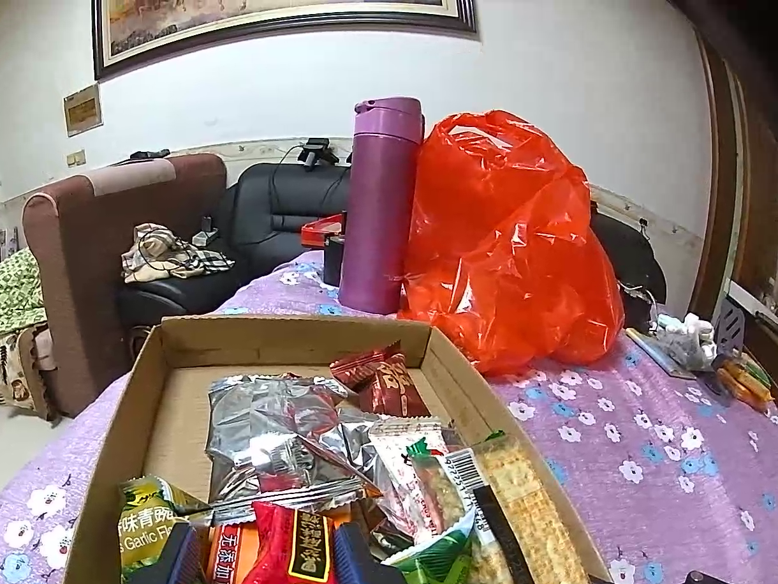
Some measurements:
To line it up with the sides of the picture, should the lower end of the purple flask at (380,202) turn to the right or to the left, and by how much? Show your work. Ends: lower (367,311); upper (389,94)
Result: turn it to the right by 6°
